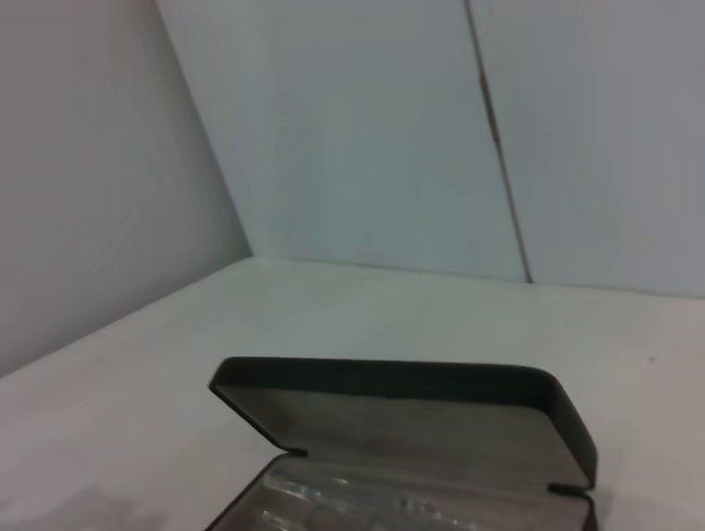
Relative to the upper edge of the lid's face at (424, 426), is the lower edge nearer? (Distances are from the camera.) no
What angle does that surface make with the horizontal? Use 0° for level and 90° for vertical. 62 degrees
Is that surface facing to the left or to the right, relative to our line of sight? left
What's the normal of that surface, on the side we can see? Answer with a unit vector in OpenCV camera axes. (-0.33, 0.77, -0.54)
